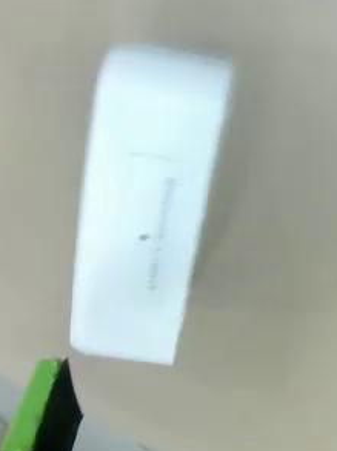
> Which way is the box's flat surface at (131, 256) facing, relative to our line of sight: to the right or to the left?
left
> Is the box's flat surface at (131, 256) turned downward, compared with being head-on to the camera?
yes
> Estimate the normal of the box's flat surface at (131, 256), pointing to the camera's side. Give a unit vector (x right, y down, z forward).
(-0.15, 0.39, -0.91)
